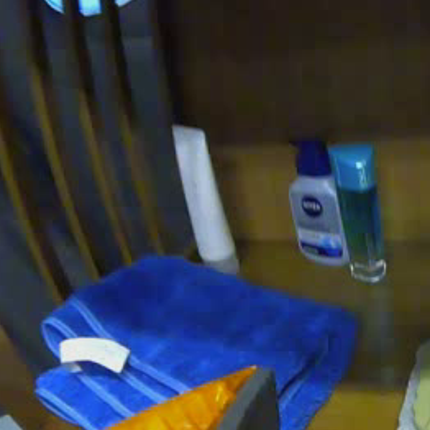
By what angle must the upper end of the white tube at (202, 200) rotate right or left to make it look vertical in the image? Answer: Turn it right by 14 degrees
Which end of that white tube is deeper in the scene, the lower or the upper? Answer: The lower end
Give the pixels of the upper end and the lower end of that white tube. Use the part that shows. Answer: (185, 123) and (224, 275)
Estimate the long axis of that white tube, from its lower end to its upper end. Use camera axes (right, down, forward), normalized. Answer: x=-0.20, y=-0.90, z=-0.37
